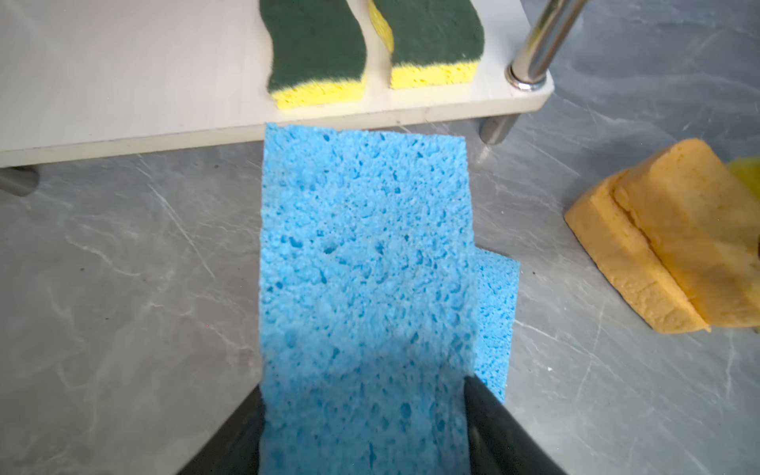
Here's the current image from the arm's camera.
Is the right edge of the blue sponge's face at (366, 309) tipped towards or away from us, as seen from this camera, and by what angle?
Away from us by 9°

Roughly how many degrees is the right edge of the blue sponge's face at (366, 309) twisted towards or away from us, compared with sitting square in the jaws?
Away from us by 9°

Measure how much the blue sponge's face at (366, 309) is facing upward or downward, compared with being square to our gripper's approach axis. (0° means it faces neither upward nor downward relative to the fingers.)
Upward by 40°

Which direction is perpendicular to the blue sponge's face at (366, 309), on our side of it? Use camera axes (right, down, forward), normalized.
x=0.21, y=-0.21, z=-0.96

